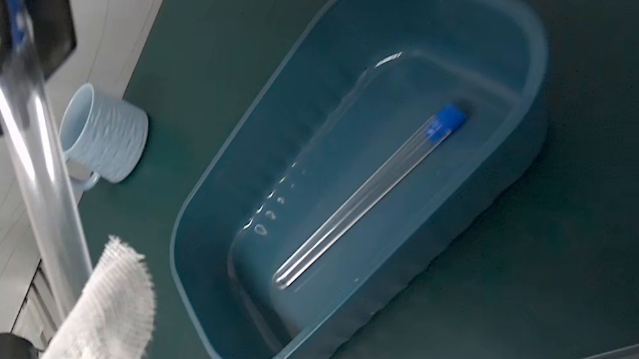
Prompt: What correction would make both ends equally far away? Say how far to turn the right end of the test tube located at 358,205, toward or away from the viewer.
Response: Turn it away from the viewer by 5 degrees

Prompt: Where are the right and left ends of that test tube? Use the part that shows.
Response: 458,107 and 275,285

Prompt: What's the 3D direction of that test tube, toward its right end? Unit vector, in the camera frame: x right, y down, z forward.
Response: x=0.69, y=-0.71, z=-0.09

